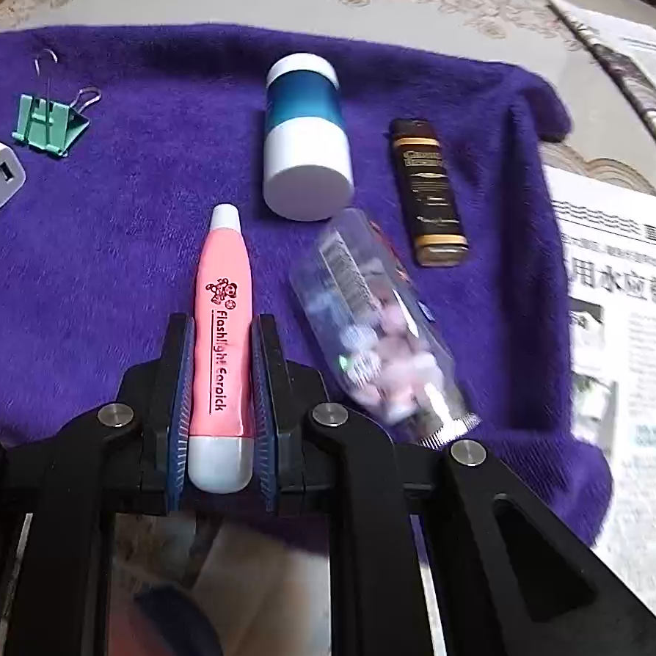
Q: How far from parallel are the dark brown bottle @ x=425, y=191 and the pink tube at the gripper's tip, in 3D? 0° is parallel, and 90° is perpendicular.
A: 5 deg
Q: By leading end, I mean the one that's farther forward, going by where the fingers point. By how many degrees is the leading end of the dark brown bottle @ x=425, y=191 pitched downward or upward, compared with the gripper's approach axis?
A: up by 39 deg
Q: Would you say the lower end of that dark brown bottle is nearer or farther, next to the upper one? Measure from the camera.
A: nearer
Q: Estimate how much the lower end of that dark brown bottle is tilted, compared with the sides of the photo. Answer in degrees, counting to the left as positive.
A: -14
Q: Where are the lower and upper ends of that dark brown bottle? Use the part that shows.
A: x=442, y=268 and x=404, y=116
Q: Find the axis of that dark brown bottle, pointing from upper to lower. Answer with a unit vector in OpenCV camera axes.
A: x=0.04, y=0.93, z=-0.37
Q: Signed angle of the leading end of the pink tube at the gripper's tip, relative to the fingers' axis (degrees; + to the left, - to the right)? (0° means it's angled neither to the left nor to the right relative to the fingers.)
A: -1
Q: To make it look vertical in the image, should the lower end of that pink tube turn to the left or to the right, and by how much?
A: turn it right by 1 deg
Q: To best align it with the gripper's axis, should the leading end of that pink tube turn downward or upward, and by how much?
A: turn it down by 36 deg
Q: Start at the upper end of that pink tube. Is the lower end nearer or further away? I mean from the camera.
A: nearer
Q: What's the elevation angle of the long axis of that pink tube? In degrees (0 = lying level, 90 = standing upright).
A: 2 deg
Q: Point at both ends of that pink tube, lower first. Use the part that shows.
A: x=220, y=492 and x=224, y=204
